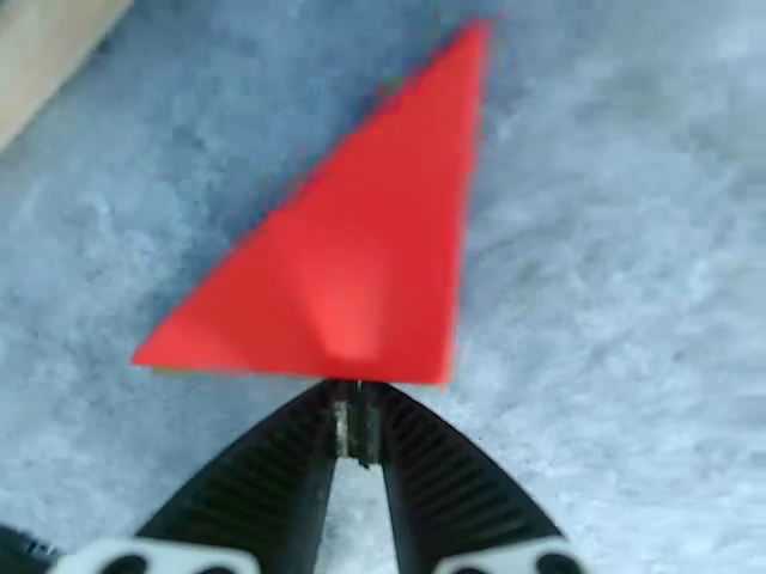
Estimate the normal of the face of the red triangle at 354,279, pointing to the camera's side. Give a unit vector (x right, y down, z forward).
x=-0.14, y=0.42, z=-0.90
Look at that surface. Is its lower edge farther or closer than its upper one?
farther
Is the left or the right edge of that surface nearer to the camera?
right
